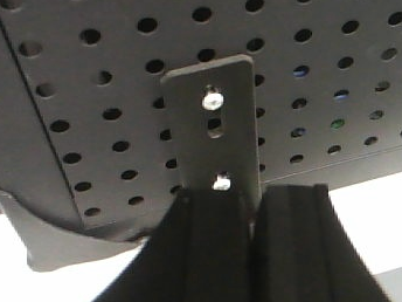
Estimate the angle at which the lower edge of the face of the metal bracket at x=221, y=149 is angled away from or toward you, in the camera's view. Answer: Away from me by 50 degrees.
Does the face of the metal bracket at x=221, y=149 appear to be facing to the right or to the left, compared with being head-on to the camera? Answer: To the right.
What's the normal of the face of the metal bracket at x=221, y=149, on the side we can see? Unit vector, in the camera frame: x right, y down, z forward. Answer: x=0.21, y=0.75, z=-0.63
